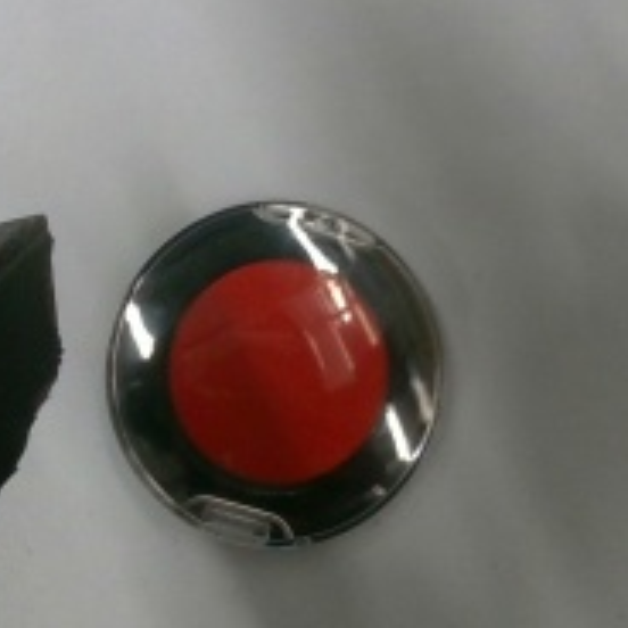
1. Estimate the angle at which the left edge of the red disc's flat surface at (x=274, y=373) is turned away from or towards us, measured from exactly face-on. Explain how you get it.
Normal (right, down, forward): [0.09, -0.05, -0.99]
Result: 2 degrees towards us
